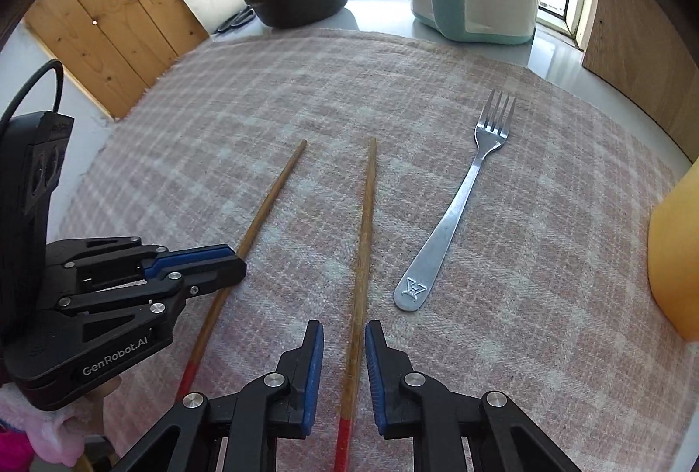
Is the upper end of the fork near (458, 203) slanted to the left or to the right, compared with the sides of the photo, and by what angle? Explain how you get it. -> Ends: upper (505, 92); lower (401, 310)
Result: to the right by 26 degrees
